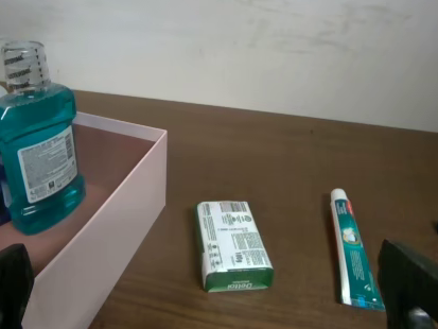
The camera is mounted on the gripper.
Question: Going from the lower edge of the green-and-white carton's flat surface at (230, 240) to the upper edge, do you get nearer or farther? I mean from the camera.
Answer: Farther.

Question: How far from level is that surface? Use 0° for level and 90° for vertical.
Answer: 2°.

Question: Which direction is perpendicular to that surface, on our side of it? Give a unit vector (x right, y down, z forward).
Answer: [0.07, -0.83, -0.55]

